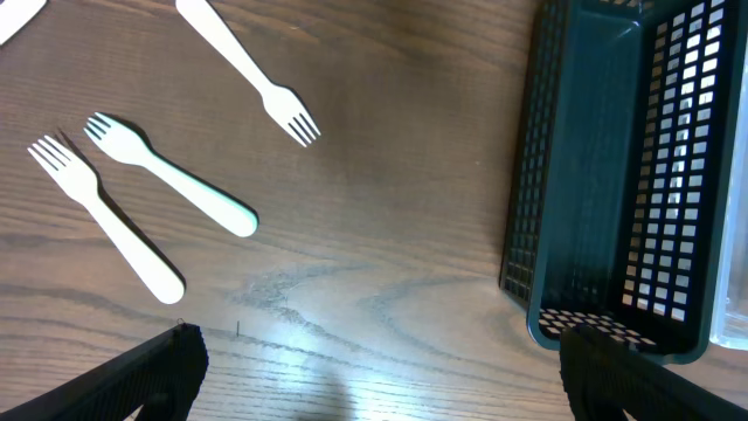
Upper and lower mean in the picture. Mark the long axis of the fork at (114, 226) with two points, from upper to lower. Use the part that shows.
(40, 138) and (177, 301)
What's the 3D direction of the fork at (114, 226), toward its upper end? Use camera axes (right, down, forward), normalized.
x=-0.62, y=-0.78, z=-0.04
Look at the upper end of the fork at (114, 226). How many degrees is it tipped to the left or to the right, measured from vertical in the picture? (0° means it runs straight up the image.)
40° to the left.
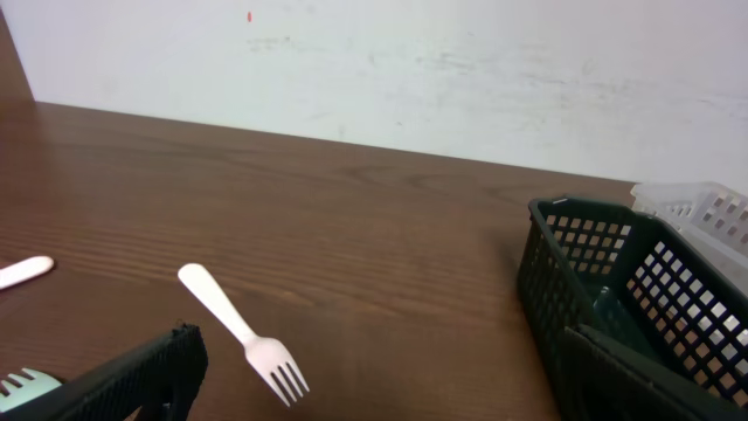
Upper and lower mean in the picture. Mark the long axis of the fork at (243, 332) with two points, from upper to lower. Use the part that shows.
(184, 267) and (304, 396)
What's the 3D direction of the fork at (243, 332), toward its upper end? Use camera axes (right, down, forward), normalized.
x=-0.73, y=-0.42, z=0.54
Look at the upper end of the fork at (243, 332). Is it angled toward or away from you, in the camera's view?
Away from me.
